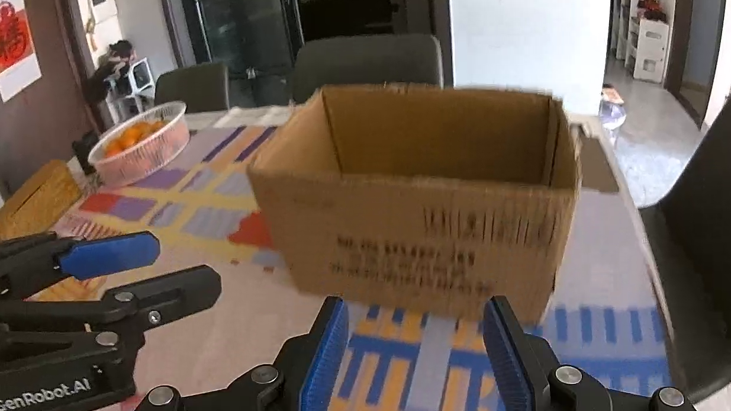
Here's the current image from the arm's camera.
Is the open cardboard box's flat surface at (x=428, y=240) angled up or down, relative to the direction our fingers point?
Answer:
down
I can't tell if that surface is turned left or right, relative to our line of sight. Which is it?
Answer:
left
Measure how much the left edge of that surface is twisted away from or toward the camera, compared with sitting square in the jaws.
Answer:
away by 14 deg
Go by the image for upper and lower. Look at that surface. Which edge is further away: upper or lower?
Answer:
lower
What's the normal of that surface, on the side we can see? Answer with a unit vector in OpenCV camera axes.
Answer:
[-0.33, 0.66, -0.68]
